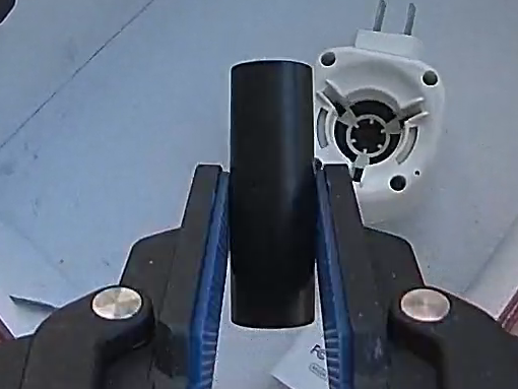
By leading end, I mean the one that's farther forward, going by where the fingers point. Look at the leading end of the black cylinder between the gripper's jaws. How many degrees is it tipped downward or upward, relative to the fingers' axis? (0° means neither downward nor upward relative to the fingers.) Upward by 65 deg.
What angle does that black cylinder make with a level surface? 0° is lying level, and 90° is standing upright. 20 deg.
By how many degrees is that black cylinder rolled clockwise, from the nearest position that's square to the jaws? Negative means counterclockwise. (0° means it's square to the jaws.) 0
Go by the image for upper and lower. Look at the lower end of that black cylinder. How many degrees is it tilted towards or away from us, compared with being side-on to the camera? Away from us by 6 deg.
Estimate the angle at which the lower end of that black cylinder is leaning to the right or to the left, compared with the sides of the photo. 0 deg.
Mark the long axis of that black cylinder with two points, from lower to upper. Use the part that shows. (270, 328) and (271, 59)
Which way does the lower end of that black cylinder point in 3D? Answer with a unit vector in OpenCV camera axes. x=0.00, y=1.00, z=0.09
